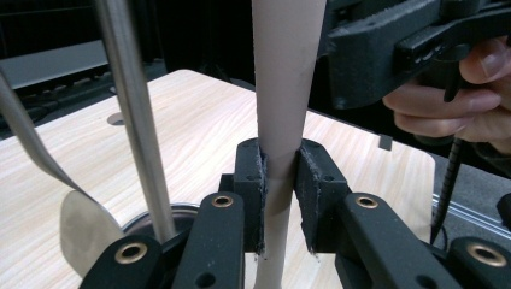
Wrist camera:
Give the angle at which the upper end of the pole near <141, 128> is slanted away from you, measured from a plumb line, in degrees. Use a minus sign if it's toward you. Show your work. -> Ends: upper <113, 0>; lower <166, 241>
Axis, lower to upper (right, down, forward): x=0.08, y=-0.79, z=-0.61
Up: x=0.08, y=-0.79, z=-0.61
Result: 0
